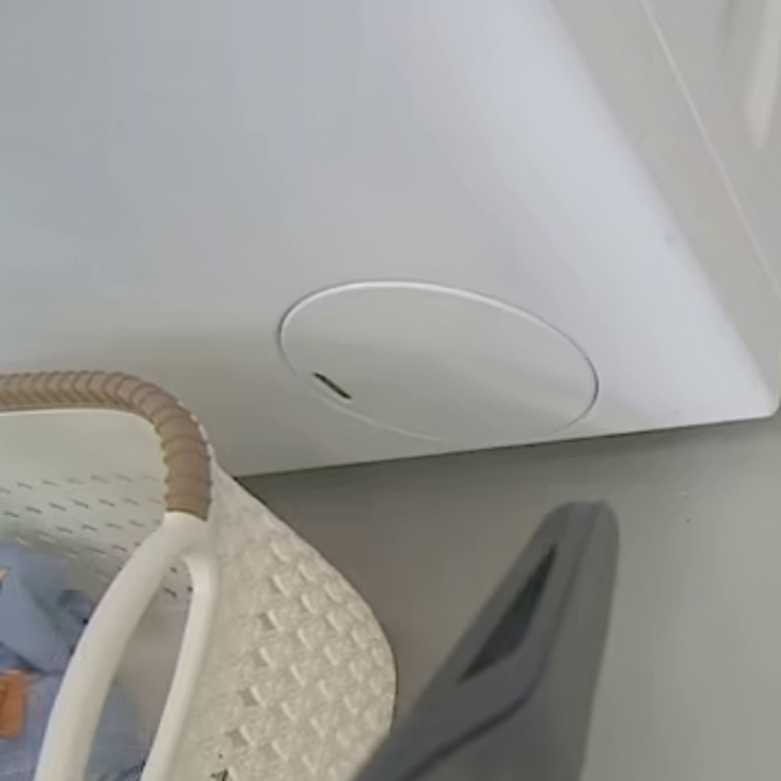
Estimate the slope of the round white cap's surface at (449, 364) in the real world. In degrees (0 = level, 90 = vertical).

90°

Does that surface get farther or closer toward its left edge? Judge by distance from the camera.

farther

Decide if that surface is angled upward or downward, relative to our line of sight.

downward

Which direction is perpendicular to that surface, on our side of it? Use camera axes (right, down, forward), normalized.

[-0.20, 0.88, -0.44]

